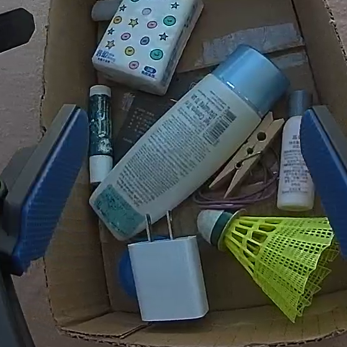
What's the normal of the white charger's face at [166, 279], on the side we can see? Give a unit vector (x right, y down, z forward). (-0.29, -0.09, -0.95)
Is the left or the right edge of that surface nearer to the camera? Right.
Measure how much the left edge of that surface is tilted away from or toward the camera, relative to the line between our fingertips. Away by 14 degrees.
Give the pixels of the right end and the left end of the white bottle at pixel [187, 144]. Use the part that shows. [268, 59] and [102, 223]
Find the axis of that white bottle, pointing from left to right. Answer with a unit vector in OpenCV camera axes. (0.70, -0.70, -0.15)
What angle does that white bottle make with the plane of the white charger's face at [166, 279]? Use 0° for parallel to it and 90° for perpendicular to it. 0 degrees.
